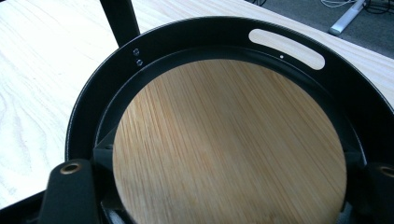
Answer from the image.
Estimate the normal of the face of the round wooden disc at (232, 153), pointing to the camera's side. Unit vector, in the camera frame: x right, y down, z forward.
x=0.00, y=-0.52, z=-0.85
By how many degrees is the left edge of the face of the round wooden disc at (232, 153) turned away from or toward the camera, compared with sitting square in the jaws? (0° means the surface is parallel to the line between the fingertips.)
away by 1°
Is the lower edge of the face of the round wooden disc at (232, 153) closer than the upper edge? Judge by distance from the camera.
yes
